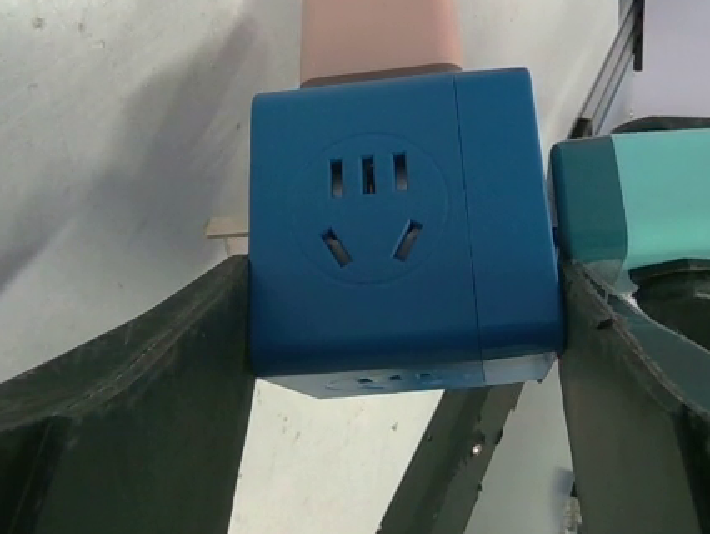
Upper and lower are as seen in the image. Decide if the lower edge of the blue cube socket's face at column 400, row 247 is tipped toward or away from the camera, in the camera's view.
Toward.
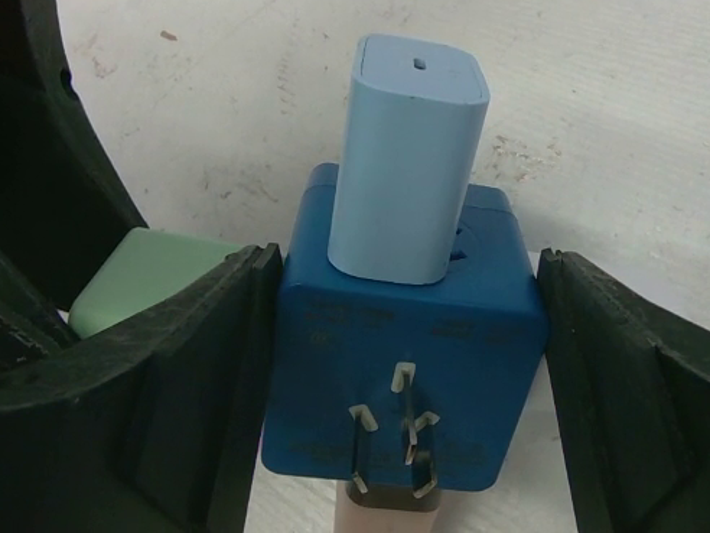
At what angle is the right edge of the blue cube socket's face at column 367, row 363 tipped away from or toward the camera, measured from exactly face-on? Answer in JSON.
{"direction": "toward", "degrees": 4}
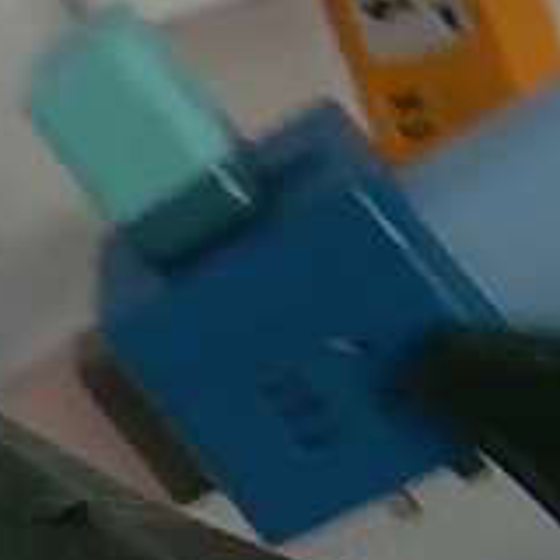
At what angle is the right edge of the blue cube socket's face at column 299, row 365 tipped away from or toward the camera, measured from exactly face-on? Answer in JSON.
{"direction": "none", "degrees": 0}
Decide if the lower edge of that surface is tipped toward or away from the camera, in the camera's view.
Away.
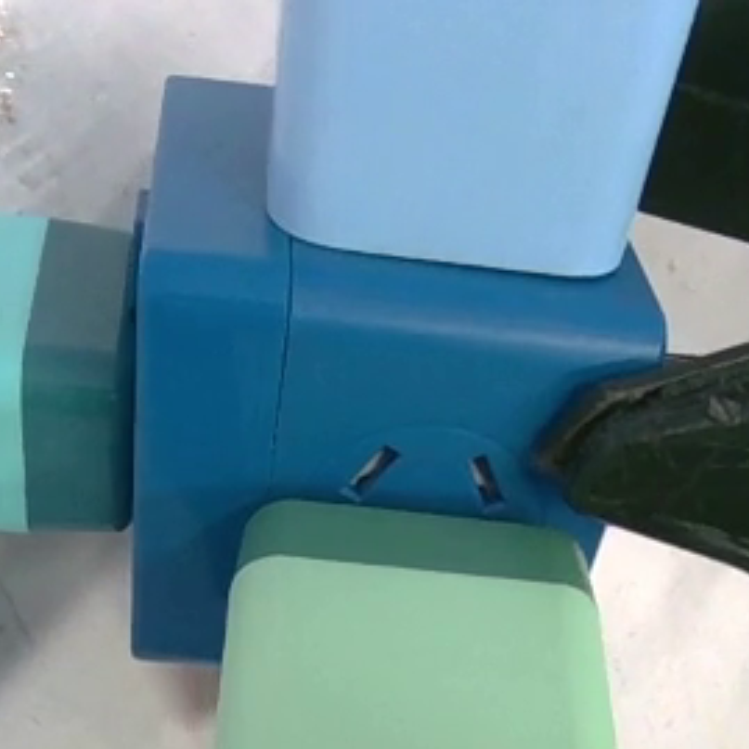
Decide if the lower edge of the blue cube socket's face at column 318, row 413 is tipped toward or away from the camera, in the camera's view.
Away.
